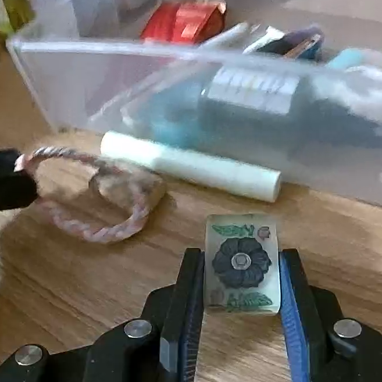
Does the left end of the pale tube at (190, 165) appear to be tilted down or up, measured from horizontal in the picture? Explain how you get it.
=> Ends: left (101, 140); right (279, 190)
Result: up
